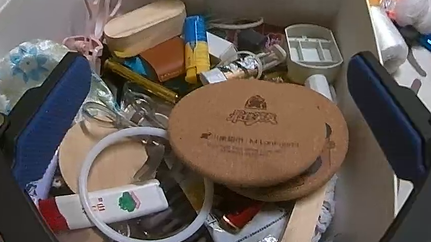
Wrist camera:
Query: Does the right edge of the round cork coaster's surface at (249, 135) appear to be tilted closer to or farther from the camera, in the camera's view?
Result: farther
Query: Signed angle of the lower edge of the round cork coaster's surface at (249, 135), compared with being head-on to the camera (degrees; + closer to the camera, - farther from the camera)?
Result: 39
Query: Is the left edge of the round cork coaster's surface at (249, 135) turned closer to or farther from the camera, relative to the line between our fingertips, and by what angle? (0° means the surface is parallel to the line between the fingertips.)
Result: closer by 5°
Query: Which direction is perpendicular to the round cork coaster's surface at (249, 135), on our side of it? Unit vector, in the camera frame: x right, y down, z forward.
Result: [0.09, -0.65, -0.75]
